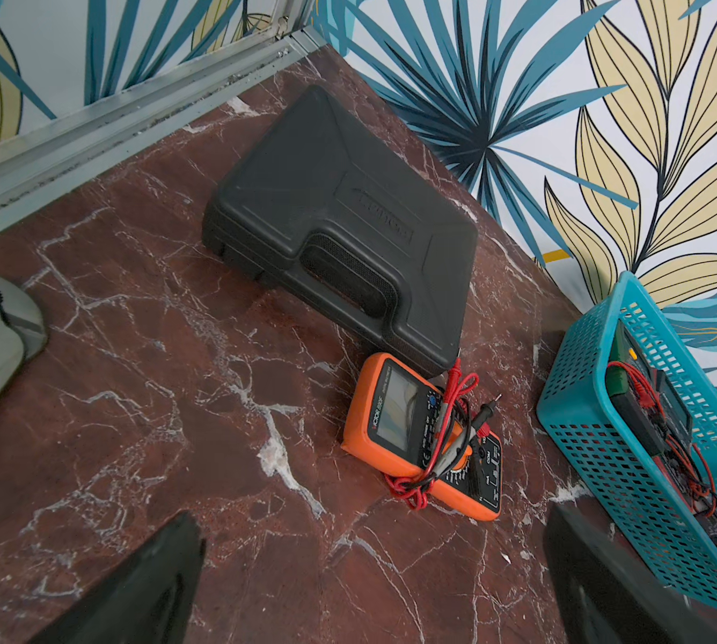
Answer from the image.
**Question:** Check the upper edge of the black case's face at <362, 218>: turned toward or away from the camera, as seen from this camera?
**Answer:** Away from the camera.

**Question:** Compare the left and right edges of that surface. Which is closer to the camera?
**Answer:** The left edge.

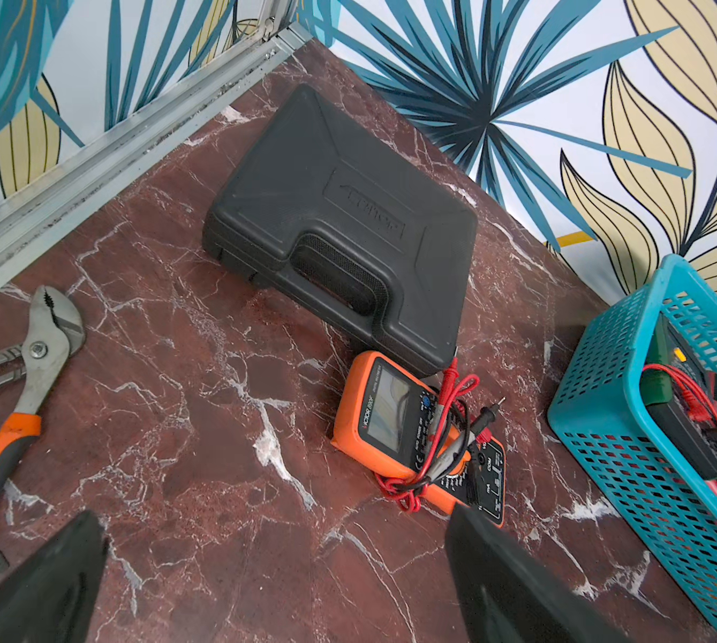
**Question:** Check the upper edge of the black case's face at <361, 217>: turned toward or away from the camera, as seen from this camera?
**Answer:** Away from the camera.

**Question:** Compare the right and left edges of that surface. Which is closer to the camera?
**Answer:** The left edge.

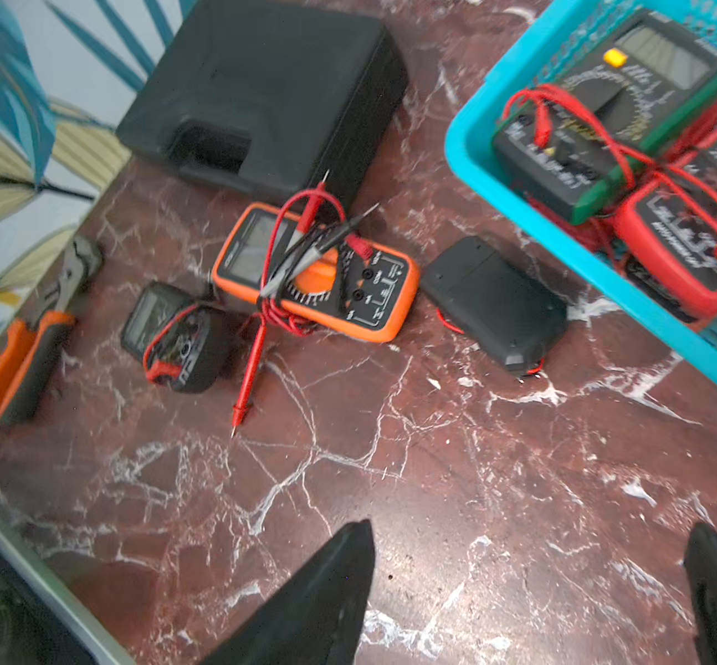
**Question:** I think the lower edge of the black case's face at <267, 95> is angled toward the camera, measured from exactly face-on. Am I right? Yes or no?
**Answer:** Yes.

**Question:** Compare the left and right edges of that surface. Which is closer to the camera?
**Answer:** The right edge.

